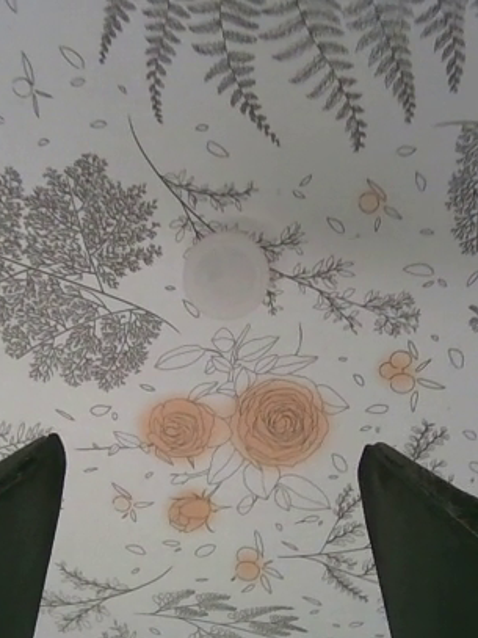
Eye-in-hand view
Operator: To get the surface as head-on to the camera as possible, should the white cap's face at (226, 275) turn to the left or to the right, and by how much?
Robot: turn it 2° right
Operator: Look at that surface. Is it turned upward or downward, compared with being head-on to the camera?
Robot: down
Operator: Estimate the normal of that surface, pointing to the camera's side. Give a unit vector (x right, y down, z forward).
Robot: (-0.01, 0.21, -0.98)
